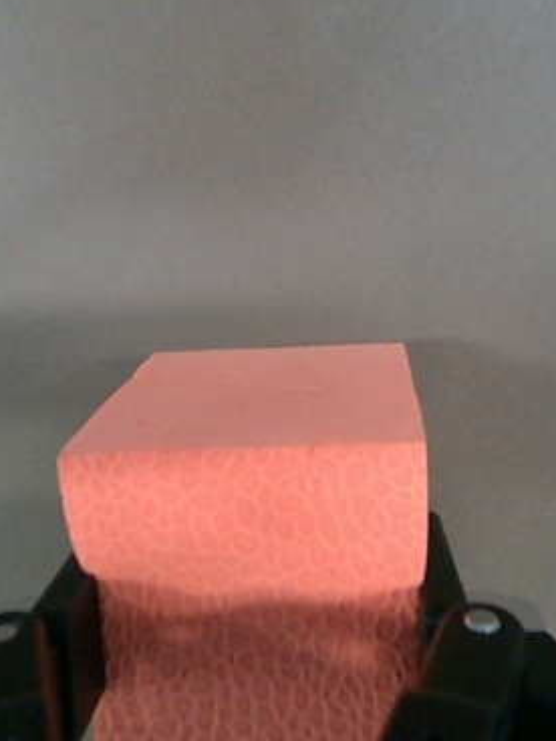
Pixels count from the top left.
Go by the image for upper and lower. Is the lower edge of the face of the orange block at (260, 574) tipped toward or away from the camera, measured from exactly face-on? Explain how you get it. Normal (right, down, forward): (-0.06, 0.24, -0.97)
Result: away
